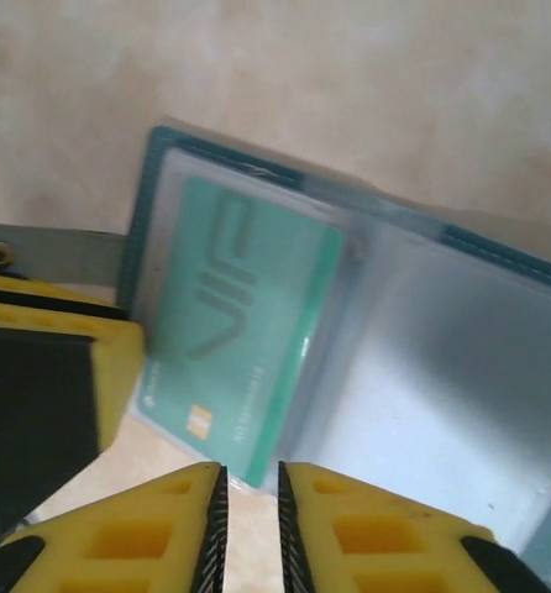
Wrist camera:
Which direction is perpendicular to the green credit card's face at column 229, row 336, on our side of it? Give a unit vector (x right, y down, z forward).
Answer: [-0.44, 0.19, -0.88]
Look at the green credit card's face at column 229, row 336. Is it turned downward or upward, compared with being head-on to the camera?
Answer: downward
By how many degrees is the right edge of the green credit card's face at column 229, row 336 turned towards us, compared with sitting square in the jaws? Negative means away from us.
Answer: 29
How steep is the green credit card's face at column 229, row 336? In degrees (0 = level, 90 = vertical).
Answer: 1 degree
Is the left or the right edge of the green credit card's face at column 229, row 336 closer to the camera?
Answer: the right edge
